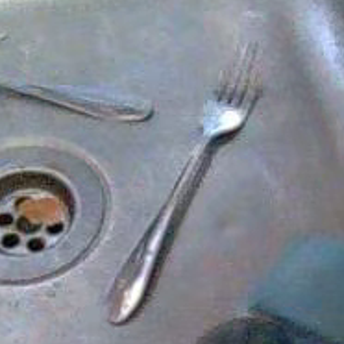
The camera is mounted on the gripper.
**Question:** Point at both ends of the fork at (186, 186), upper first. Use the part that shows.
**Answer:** (260, 47) and (113, 322)

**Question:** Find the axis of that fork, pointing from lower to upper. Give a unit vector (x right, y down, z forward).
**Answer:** (0.44, -0.79, 0.42)

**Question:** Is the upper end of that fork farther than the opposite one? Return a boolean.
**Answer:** True

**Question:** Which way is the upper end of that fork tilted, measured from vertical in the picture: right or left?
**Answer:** Right.

